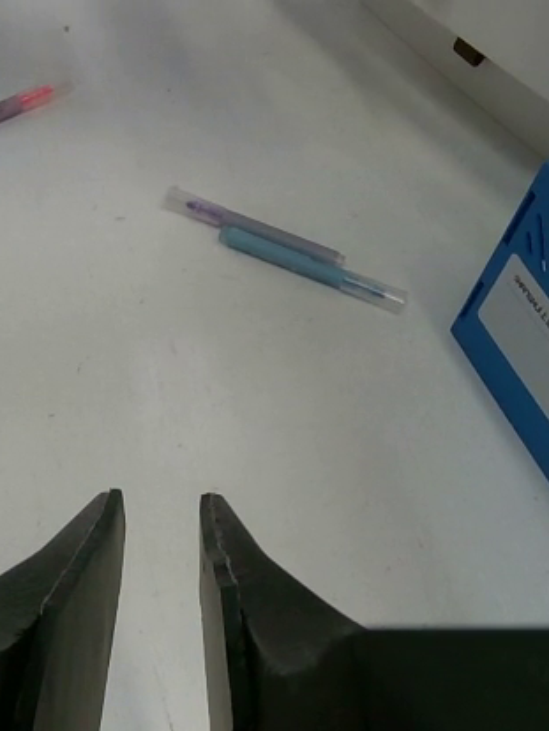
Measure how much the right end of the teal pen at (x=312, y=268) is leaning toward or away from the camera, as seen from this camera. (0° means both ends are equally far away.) 4 degrees toward the camera
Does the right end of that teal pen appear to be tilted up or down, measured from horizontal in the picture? down
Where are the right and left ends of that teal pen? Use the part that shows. (x=405, y=305) and (x=220, y=232)
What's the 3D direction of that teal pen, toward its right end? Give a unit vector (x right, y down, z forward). [0.92, 0.39, -0.07]
